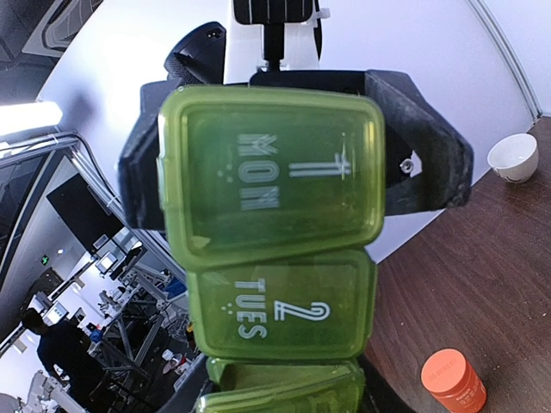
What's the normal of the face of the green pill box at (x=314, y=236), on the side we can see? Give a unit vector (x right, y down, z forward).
[0.05, 0.18, -0.98]
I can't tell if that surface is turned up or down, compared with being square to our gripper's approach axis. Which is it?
Up.
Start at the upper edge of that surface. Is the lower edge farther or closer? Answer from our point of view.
Farther.
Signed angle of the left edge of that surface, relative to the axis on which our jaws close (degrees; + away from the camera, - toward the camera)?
-4
